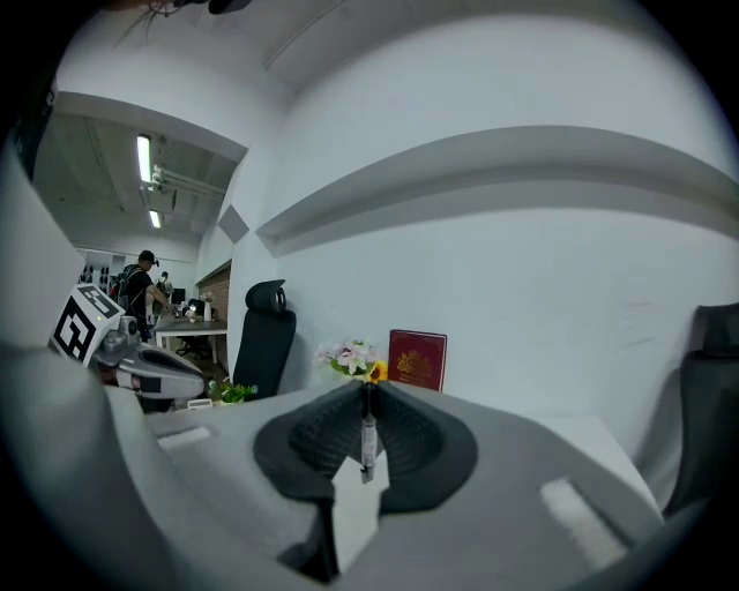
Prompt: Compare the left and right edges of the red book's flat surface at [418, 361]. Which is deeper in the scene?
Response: left

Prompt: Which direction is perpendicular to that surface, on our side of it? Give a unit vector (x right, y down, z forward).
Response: [-0.63, -0.08, -0.77]

